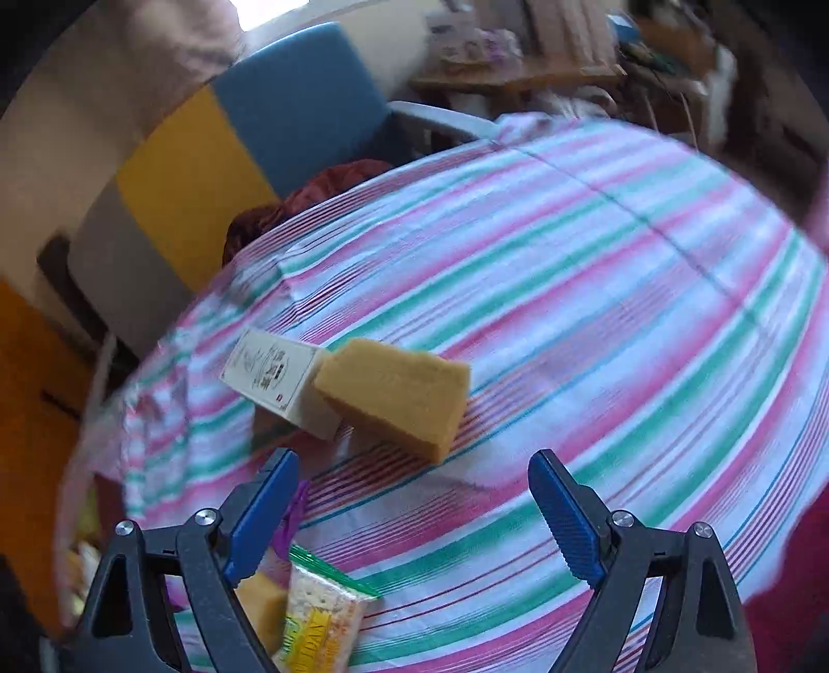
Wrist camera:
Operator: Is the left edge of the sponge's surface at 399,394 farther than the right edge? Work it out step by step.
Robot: Normal (right, down, forward): (-0.17, -0.49, -0.85)
Result: yes
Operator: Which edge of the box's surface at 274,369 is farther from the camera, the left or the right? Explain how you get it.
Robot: Normal (right, down, forward): (-0.34, -0.52, -0.78)
Result: left
